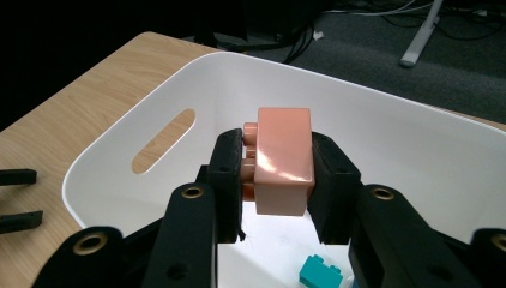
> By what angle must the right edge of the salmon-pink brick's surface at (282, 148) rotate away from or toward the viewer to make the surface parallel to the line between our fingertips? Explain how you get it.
Normal (right, down, forward): [-0.06, -0.54, -0.84]
Line between the fingertips: [1.00, 0.01, 0.01]
Result: turn it away from the viewer by 4°
